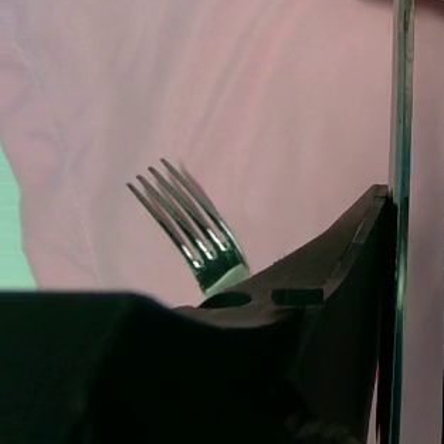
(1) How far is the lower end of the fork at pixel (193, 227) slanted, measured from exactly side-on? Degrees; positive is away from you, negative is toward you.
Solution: -26
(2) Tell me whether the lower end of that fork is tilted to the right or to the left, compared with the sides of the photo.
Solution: Right.
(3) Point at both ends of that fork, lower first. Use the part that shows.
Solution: (238, 283) and (148, 168)
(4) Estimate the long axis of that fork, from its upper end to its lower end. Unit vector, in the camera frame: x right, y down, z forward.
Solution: [0.55, 0.72, -0.42]
